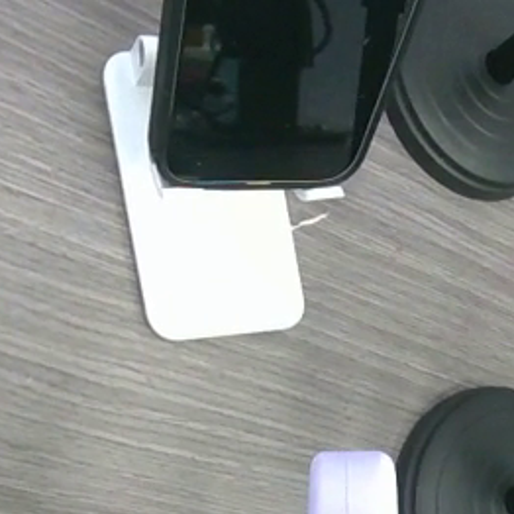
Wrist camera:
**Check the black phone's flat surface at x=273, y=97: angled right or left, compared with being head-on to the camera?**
right

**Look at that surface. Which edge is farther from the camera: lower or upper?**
the lower edge

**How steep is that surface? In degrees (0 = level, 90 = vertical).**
59°

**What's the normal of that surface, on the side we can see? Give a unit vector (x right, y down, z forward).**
x=0.30, y=0.69, z=-0.66

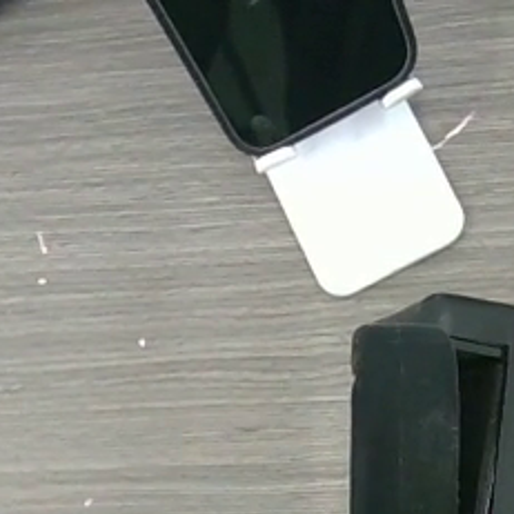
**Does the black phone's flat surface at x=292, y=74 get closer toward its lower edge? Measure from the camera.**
no

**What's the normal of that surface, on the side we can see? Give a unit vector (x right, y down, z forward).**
x=0.15, y=0.51, z=-0.84

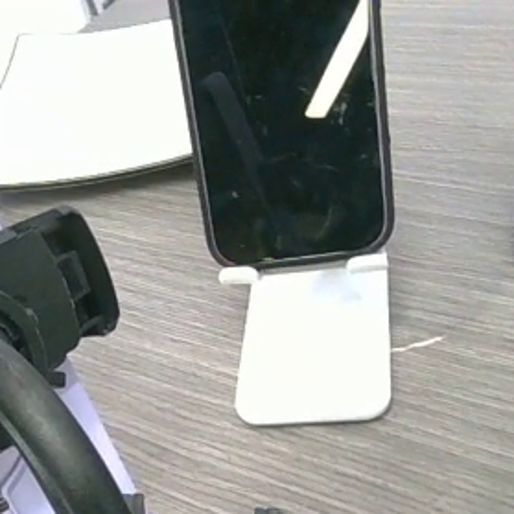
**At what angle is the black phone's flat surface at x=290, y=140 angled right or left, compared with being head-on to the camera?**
9° left

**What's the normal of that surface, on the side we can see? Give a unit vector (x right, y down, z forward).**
x=-0.19, y=0.15, z=-0.97

